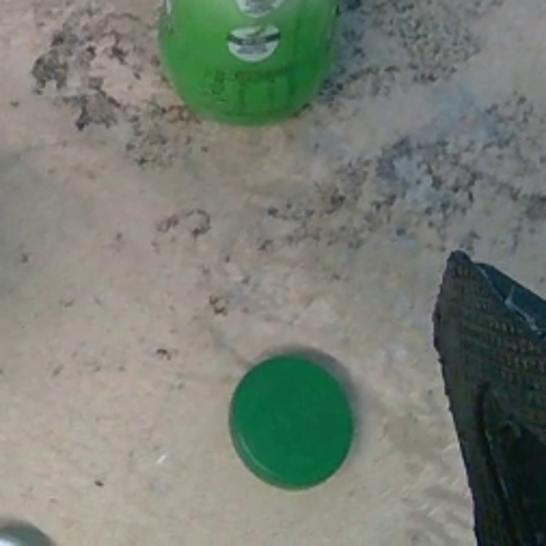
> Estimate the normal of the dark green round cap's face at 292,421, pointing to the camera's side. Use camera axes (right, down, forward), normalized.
(0.09, -0.23, -0.97)
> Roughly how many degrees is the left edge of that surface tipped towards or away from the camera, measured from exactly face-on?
Towards by 6°
